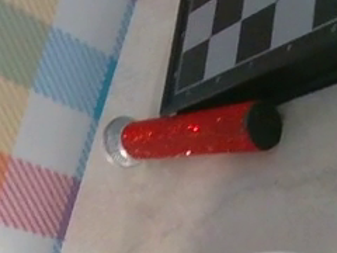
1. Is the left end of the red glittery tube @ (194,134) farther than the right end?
Yes
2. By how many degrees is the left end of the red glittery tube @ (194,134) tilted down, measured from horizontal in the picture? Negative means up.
7
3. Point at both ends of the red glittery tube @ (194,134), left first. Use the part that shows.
(105,145) and (281,123)
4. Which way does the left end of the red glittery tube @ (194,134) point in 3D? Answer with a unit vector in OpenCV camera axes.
(-0.58, 0.09, 0.81)
